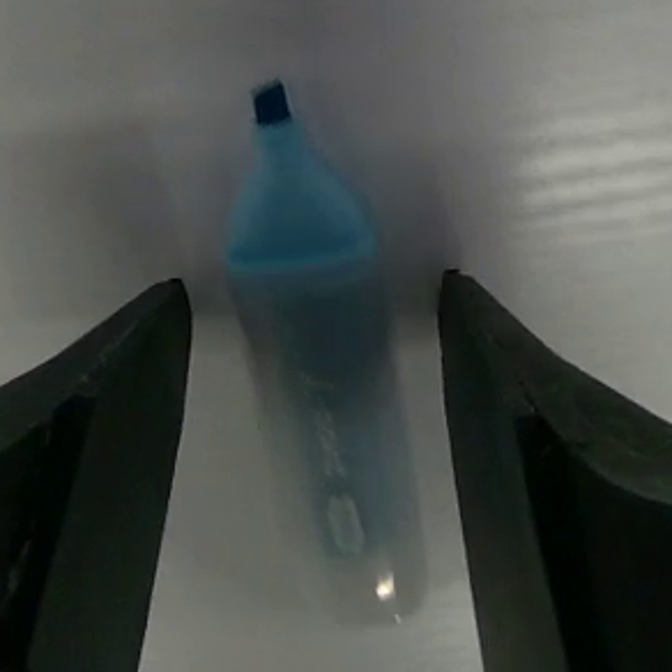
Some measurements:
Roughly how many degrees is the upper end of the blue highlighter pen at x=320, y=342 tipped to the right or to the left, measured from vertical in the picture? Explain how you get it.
Ends: upper x=271, y=82; lower x=374, y=625
Result: left by 11 degrees
